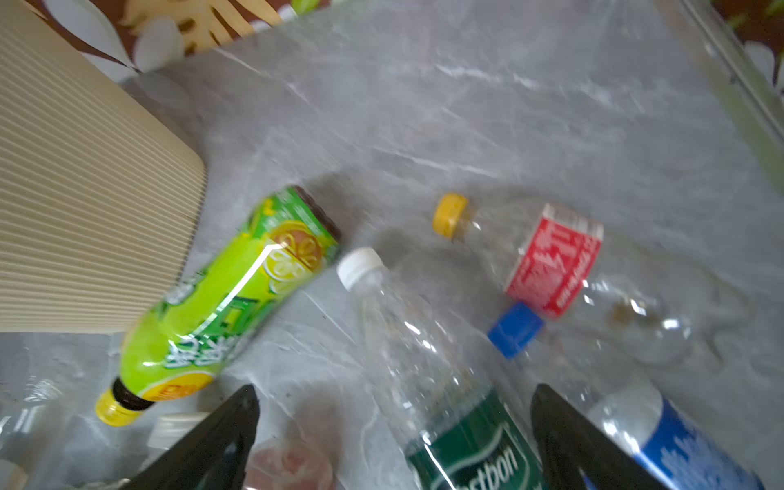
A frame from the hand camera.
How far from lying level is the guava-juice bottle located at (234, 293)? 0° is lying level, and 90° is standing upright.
1 degree
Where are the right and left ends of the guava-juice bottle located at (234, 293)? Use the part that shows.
(322, 210) and (101, 420)
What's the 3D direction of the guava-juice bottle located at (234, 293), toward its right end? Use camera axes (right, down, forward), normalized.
x=0.73, y=-0.68, z=0.08
